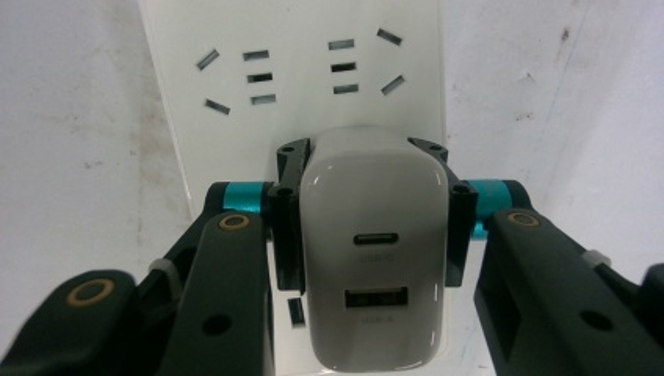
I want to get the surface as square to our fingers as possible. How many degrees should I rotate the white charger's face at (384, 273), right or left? 0 degrees
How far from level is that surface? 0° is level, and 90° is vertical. 3 degrees
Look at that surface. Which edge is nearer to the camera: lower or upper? The upper edge
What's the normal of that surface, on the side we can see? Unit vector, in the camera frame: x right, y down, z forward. [0.01, 0.23, -0.97]
